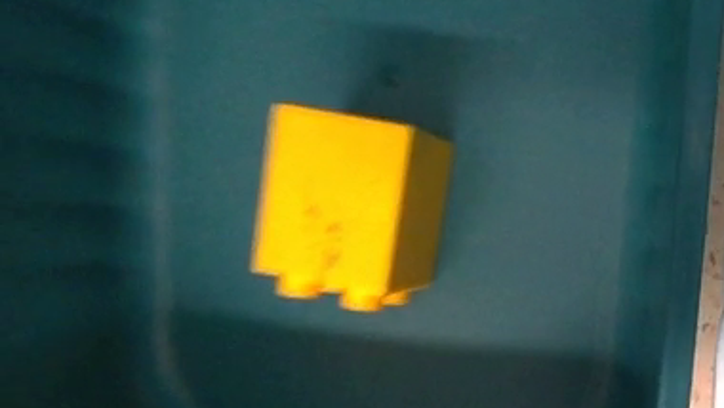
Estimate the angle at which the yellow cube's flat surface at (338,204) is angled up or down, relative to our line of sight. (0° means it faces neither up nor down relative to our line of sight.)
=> 2° up
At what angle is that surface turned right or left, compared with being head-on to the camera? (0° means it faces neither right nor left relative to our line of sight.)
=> 25° left
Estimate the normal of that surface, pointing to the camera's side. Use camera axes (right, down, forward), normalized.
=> x=-0.40, y=-0.04, z=-0.92
